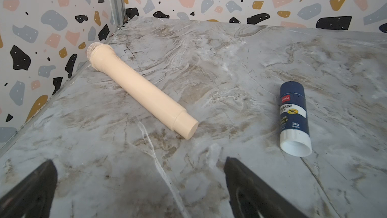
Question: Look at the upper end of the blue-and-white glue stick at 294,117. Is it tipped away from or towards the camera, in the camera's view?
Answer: away

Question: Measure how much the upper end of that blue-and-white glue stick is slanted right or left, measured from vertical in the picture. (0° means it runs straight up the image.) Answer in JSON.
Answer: {"direction": "left", "degrees": 5}

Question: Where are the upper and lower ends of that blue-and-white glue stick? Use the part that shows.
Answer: 291,81 and 297,156

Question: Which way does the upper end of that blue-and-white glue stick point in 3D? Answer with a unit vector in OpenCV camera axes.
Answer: x=0.30, y=-0.73, z=0.62

